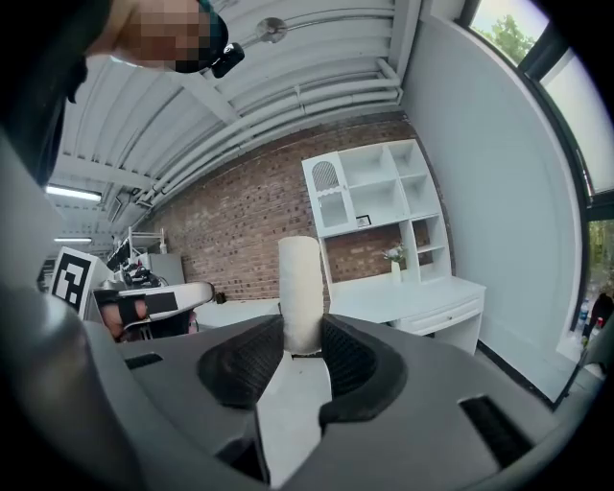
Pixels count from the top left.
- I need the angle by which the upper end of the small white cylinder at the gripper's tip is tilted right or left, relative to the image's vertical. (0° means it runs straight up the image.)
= 2 degrees left
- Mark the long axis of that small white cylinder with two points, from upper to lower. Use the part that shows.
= (298,236) and (303,354)
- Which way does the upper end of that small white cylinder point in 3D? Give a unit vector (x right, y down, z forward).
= [-0.04, -0.98, 0.20]
